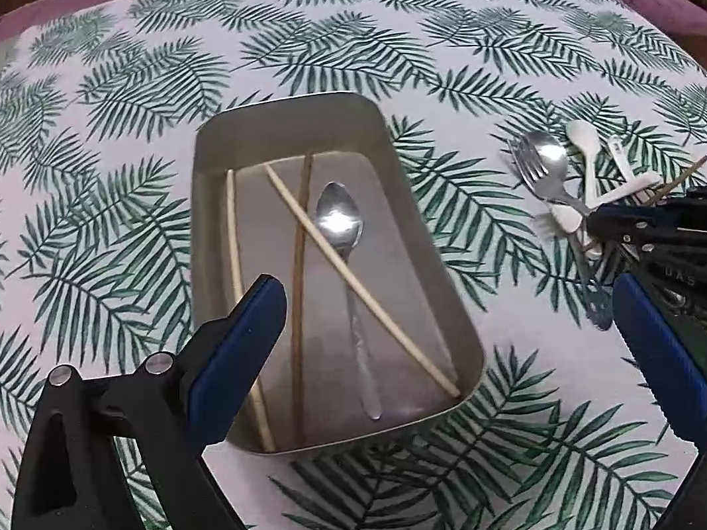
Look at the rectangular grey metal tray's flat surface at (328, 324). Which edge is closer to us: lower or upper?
The lower edge.
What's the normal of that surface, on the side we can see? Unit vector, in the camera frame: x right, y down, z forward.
x=-0.03, y=-0.49, z=-0.87
